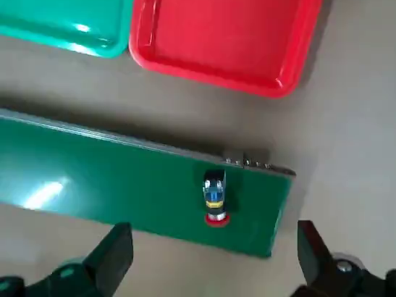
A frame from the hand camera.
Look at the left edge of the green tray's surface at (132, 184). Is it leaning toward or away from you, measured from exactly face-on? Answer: away
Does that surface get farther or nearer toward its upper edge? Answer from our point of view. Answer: nearer
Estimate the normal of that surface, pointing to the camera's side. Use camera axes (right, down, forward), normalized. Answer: (-0.16, 0.35, -0.92)
